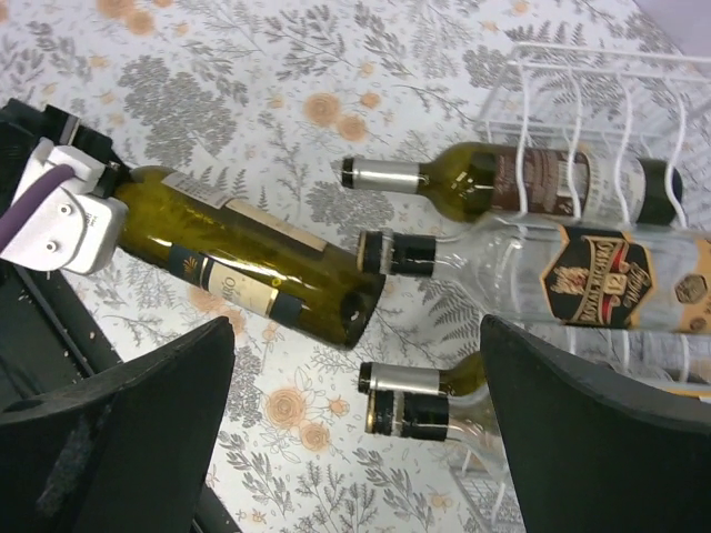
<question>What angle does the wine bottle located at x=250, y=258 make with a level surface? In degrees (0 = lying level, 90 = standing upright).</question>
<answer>1°</answer>
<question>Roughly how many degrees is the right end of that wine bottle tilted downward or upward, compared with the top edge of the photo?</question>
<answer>down by 25°</answer>
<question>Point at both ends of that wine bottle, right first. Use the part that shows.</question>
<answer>x=370, y=315 and x=112, y=194</answer>
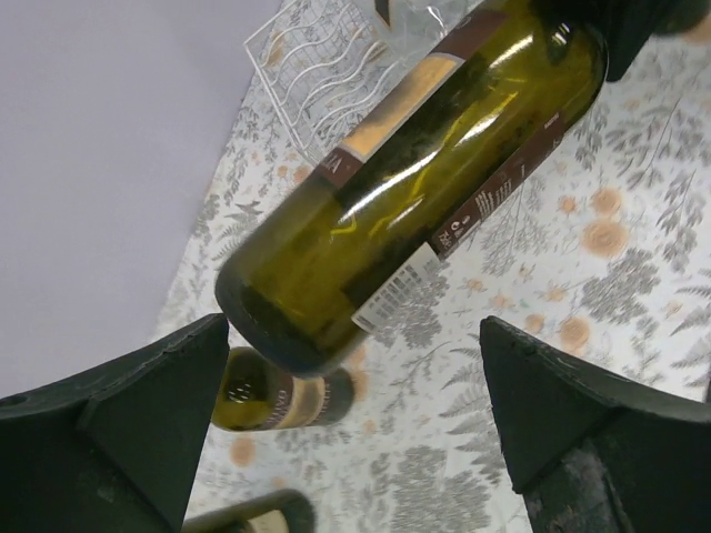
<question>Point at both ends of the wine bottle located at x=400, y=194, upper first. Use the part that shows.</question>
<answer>x=576, y=10 and x=254, y=347</answer>
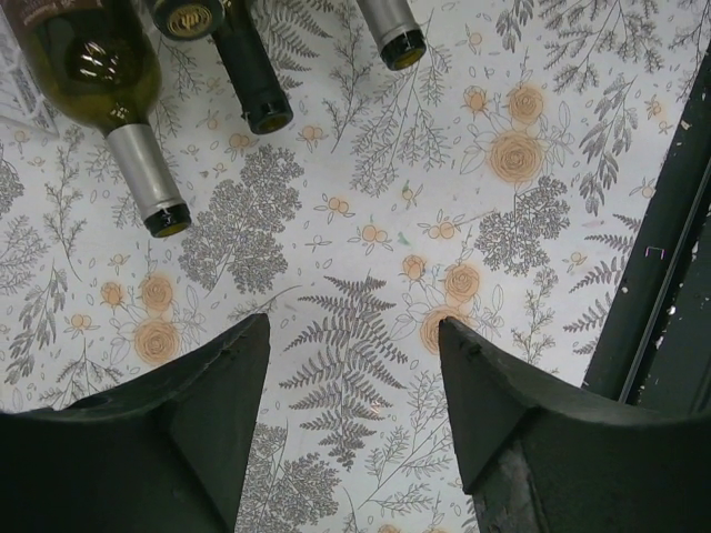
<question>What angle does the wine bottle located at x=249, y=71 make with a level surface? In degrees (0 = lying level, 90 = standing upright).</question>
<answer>0°</answer>
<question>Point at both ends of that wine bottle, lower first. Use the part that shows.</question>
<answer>x=273, y=132 and x=223, y=1</answer>
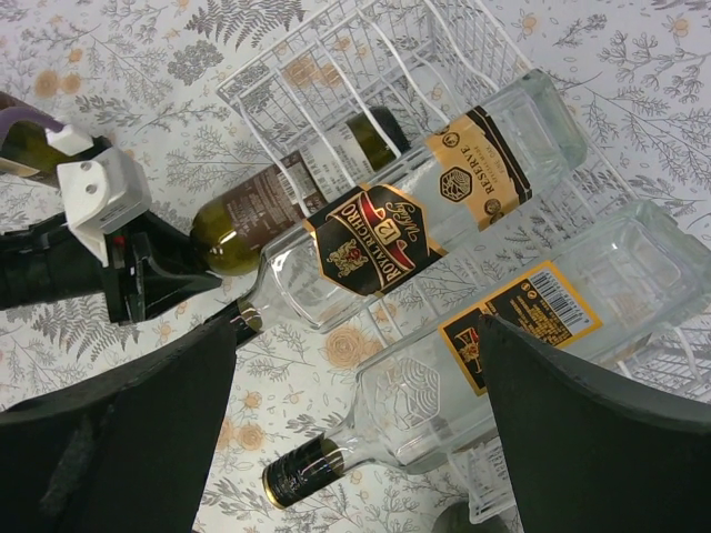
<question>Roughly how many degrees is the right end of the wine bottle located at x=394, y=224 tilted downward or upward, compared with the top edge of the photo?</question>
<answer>up by 33°</answer>
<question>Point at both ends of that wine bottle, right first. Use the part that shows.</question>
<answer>x=570, y=110 and x=235, y=328</answer>
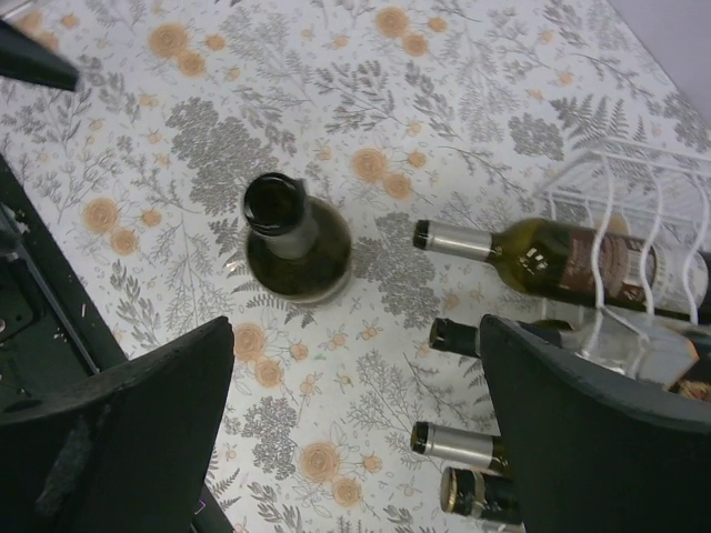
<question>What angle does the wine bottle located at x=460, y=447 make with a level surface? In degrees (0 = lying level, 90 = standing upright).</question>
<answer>0°</answer>
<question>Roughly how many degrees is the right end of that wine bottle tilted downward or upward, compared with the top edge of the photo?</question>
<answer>down by 13°</answer>
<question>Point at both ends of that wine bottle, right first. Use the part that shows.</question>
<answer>x=511, y=459 and x=411, y=436</answer>
